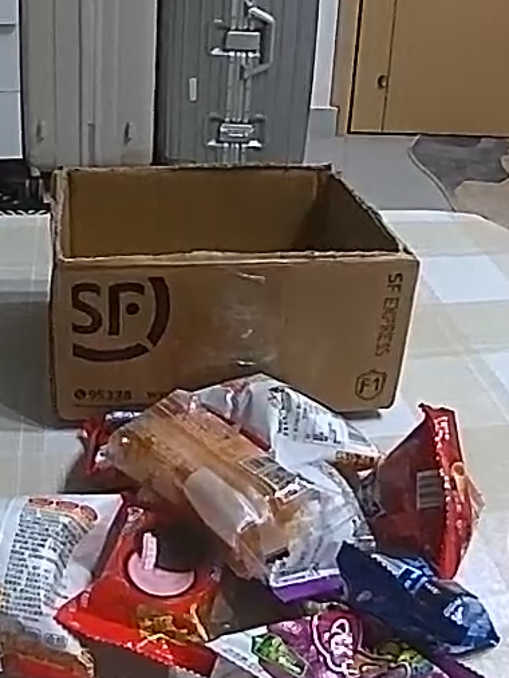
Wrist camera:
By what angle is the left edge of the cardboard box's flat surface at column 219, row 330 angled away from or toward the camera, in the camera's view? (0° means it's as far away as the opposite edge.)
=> toward by 8 degrees
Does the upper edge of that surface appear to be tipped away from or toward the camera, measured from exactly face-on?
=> toward
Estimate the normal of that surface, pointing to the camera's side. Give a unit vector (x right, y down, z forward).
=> x=0.16, y=0.45, z=-0.88
